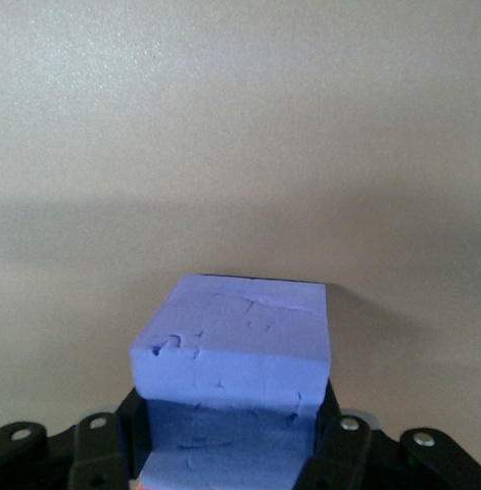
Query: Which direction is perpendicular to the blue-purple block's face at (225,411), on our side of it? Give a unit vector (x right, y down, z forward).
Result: x=-0.14, y=0.29, z=-0.95
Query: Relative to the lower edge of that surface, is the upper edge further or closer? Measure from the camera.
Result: Closer.
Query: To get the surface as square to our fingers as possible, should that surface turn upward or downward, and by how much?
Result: Turn it upward by 13°.
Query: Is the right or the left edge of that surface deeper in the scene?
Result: The left edge.
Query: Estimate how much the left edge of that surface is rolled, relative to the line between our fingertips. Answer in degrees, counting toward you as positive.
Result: -5
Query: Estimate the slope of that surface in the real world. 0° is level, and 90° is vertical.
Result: 4°.
